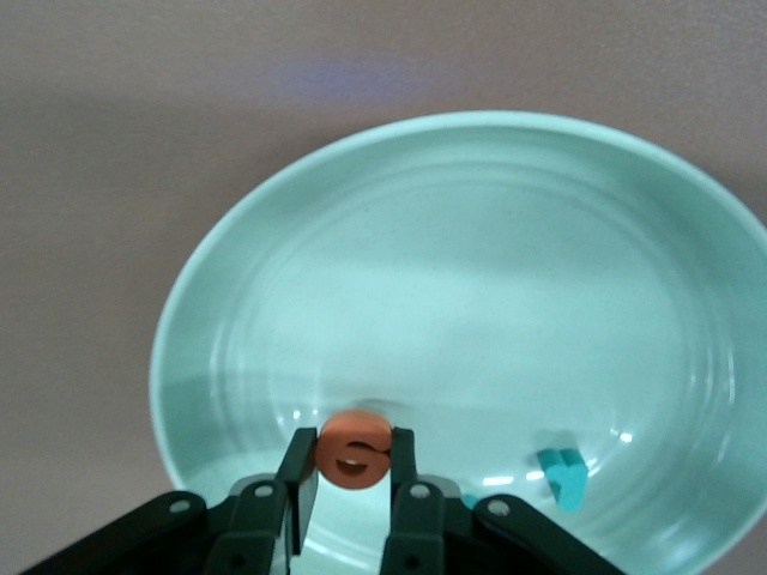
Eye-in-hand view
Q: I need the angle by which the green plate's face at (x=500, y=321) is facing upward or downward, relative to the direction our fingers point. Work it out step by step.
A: Normal (right, down, forward): x=-0.08, y=0.42, z=-0.90
Fingers: x=0.00, y=-0.11, z=0.99
Result: down by 19°
